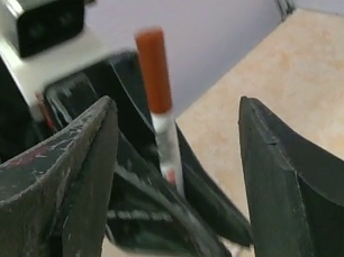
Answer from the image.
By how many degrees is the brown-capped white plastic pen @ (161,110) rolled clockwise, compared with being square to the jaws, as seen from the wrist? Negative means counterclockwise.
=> -7
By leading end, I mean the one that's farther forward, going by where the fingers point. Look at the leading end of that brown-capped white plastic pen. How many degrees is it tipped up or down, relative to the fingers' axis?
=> 69° up
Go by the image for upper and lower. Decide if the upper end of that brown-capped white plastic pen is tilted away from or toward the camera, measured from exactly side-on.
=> toward the camera
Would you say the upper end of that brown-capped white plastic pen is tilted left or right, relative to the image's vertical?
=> left
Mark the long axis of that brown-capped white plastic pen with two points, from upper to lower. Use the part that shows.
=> (148,28) and (175,196)
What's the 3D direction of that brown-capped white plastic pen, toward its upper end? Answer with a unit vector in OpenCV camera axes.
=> x=-0.12, y=-0.77, z=-0.63
